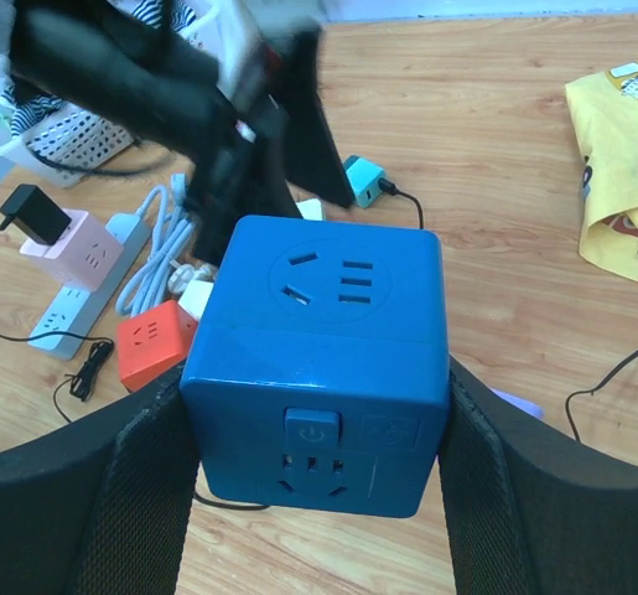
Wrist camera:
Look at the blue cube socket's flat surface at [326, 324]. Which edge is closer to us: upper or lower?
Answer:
the lower edge
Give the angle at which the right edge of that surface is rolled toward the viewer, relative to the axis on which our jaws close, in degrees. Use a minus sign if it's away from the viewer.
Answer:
-3
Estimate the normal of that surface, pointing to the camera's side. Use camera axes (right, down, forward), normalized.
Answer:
x=0.01, y=-0.65, z=-0.76
